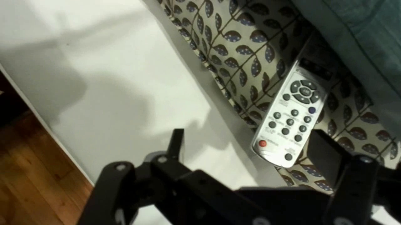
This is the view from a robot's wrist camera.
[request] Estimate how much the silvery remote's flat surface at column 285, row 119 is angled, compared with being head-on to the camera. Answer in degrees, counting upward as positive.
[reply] 4
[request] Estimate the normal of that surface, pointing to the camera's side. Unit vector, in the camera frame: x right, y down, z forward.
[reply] [-0.05, -0.10, -0.99]
